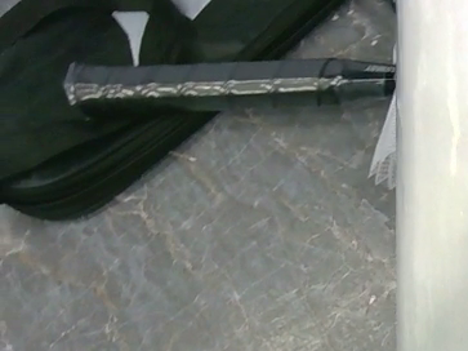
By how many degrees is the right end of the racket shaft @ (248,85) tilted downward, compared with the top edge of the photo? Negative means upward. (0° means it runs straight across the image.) -3
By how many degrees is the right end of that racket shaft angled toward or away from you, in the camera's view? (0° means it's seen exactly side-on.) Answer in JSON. {"direction": "toward", "degrees": 27}
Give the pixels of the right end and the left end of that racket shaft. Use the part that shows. (395,77) and (66,94)
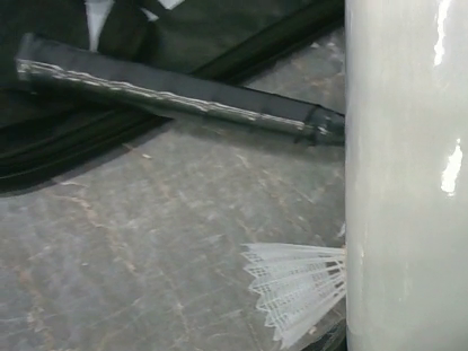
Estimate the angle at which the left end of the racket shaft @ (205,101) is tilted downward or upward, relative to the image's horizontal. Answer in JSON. {"direction": "up", "degrees": 12}
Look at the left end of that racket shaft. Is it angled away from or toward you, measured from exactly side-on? away
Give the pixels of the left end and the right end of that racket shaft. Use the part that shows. (15,59) and (345,130)
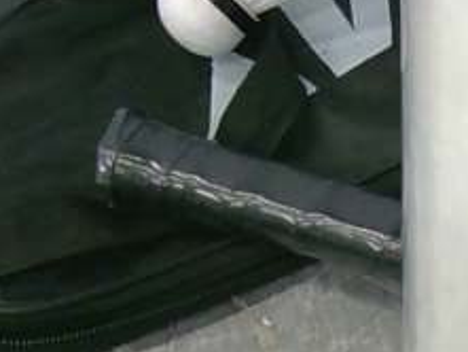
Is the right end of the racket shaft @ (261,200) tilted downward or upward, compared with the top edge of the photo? down
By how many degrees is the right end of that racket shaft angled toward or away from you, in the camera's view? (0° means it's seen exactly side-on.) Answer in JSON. {"direction": "toward", "degrees": 19}
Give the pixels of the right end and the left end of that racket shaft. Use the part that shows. (404,244) and (97,149)
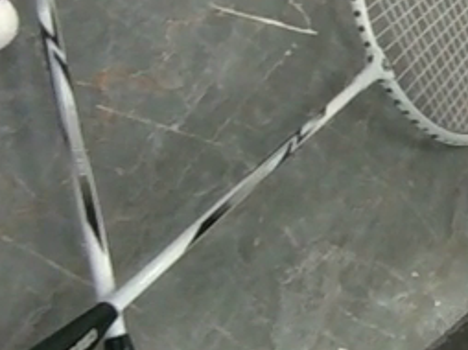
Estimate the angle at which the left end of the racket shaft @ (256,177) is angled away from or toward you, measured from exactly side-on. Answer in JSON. {"direction": "toward", "degrees": 41}
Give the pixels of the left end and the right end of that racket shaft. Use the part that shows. (115,304) and (380,65)
